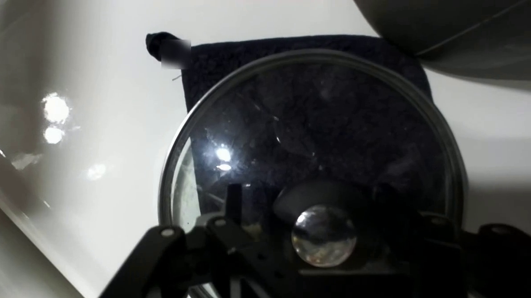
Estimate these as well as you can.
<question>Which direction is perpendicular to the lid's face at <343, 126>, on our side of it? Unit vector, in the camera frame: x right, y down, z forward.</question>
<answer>(0.08, 0.01, -1.00)</answer>
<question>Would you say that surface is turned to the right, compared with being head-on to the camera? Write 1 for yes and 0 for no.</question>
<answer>1</answer>
